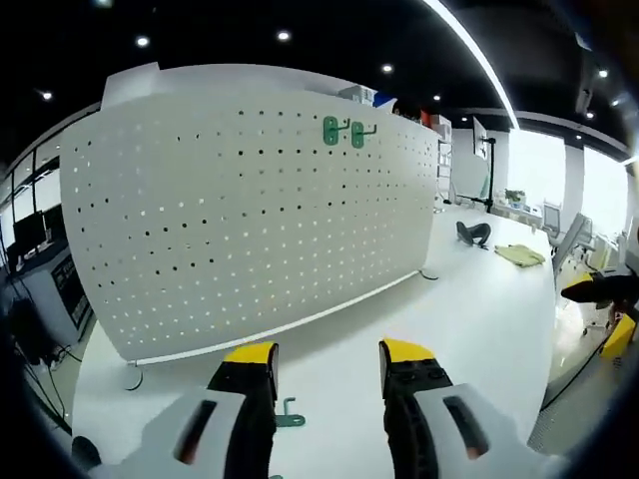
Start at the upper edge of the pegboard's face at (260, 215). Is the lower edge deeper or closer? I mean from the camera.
Deeper
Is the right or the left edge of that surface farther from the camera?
Right
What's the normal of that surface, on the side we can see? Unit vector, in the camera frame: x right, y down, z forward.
(0.51, 0.29, -0.81)
